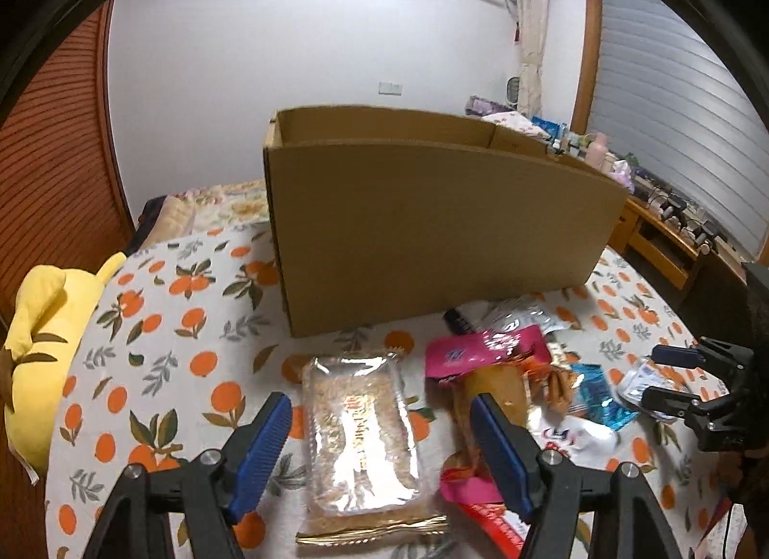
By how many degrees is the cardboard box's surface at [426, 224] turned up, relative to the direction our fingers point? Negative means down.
-34

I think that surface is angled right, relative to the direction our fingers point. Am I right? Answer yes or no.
Yes

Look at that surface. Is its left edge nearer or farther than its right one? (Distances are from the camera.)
Nearer

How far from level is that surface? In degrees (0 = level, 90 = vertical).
87 deg

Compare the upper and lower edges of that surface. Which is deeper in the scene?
Lower

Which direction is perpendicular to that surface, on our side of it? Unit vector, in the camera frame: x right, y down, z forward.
[0.31, 0.63, -0.71]

